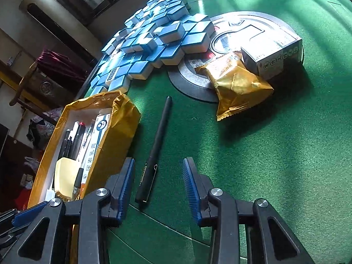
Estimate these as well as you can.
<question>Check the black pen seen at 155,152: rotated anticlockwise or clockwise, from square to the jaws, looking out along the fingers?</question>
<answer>clockwise</answer>
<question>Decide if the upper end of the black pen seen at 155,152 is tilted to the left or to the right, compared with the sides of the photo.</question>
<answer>right</answer>
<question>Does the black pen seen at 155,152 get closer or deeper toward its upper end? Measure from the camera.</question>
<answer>deeper</answer>
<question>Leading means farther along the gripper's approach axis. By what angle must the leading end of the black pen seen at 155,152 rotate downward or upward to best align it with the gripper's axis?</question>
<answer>turn it down by 48 degrees</answer>
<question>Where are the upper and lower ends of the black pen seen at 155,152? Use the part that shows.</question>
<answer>171,96 and 138,208</answer>
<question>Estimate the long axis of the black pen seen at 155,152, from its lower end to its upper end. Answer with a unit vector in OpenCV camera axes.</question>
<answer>x=0.21, y=-0.89, z=0.41</answer>
